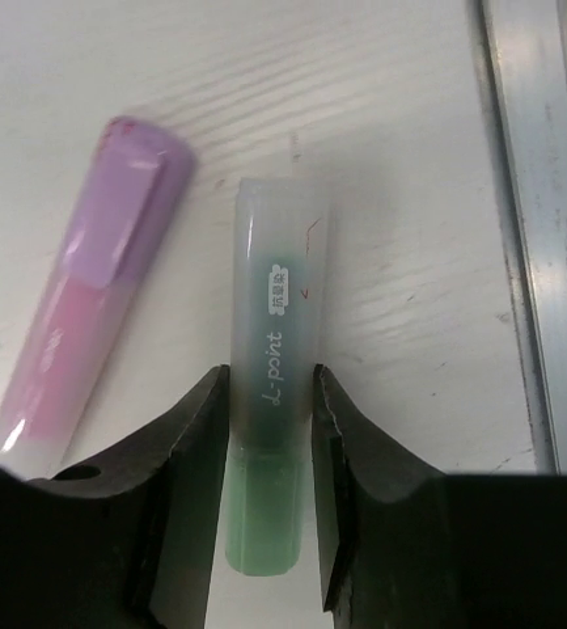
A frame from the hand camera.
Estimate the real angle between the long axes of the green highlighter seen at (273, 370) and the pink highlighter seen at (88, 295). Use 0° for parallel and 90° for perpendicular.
26°.
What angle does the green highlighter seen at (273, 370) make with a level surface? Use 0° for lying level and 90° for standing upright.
7°.
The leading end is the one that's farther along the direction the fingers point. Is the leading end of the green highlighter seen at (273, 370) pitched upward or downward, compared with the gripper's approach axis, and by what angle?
49° upward.
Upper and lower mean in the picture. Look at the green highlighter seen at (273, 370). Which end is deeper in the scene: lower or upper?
The lower end.
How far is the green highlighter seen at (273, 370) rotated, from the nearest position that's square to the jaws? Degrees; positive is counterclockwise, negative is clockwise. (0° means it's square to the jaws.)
-6
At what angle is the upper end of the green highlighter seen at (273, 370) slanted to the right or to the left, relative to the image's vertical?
5° to the right.
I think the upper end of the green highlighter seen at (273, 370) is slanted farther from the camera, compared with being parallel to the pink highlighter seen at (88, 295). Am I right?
Yes.
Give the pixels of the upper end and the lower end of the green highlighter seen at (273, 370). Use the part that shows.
(288, 179) and (257, 575)
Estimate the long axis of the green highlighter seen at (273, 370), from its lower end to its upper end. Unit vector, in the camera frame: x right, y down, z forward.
(0.08, -0.98, -0.16)
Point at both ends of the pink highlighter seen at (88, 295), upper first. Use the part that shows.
(155, 126) and (18, 475)
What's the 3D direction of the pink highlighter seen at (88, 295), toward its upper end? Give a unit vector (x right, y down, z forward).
(0.46, -0.82, -0.34)
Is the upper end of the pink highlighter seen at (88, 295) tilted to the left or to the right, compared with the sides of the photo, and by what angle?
21° to the right.
